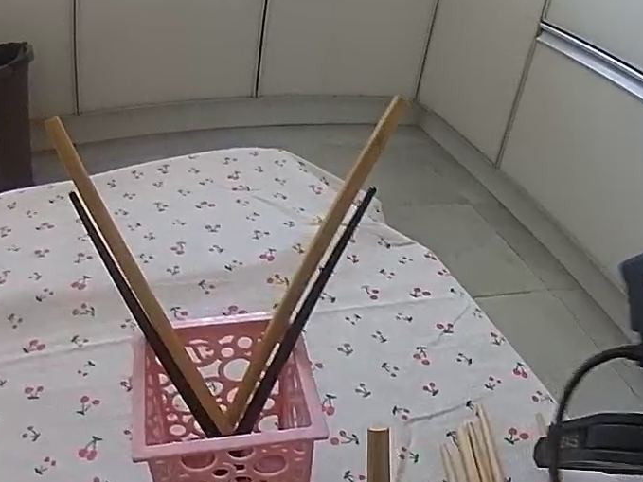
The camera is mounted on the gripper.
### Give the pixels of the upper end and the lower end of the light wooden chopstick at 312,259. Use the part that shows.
403,98 and 228,425

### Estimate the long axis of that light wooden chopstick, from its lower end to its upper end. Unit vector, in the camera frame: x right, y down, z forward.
x=0.47, y=-0.88, z=-0.03

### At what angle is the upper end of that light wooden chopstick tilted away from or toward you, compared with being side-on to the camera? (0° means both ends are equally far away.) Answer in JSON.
{"direction": "toward", "degrees": 4}

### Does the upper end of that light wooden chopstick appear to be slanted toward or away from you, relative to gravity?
away

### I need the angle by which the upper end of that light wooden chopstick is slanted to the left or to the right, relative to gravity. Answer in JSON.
{"direction": "right", "degrees": 24}

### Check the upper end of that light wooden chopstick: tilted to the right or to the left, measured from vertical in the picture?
right

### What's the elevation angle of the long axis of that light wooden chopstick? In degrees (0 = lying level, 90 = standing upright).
53 degrees

